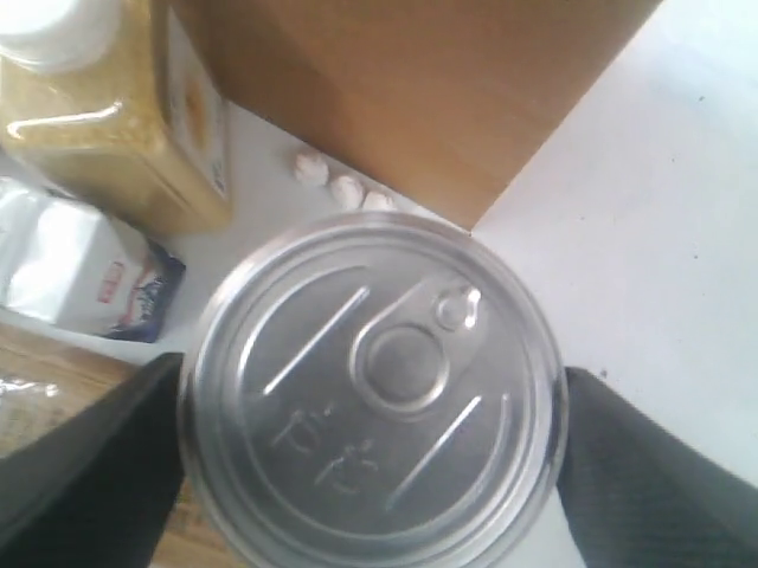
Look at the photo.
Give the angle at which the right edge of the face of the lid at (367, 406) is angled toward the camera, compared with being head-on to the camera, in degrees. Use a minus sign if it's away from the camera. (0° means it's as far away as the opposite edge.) -3
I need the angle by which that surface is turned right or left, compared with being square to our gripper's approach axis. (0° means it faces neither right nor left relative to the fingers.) 4 degrees right
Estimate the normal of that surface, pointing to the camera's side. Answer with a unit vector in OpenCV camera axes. [0.08, -0.06, -1.00]
